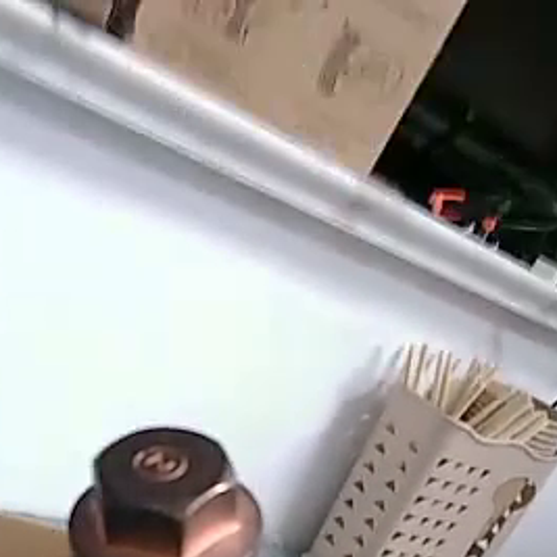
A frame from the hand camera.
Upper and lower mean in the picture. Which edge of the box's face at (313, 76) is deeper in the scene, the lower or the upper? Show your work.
Normal (right, down, forward): x=0.37, y=0.37, z=-0.85
Result: the lower edge
